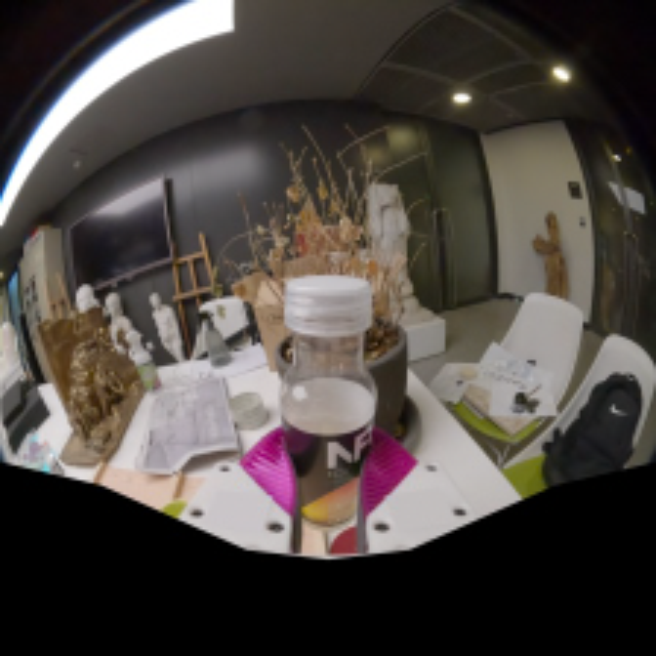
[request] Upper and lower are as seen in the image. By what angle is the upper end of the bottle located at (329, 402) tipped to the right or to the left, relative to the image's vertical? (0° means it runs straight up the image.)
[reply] 0 degrees
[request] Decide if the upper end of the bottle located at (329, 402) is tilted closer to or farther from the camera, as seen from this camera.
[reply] closer to the camera
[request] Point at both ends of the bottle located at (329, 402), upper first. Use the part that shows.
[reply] (329, 276) and (329, 526)
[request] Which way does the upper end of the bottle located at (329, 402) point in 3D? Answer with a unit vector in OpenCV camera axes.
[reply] (0.00, -0.97, -0.25)
